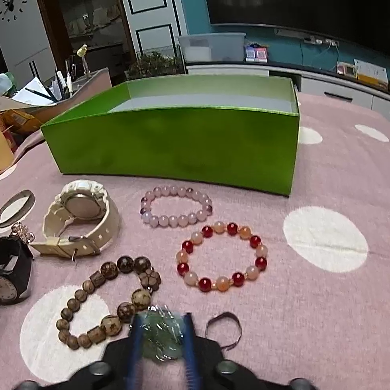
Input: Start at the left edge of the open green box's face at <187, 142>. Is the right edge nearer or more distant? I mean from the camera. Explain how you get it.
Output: Normal (right, down, forward): x=-0.32, y=0.59, z=-0.74
Result: Nearer.
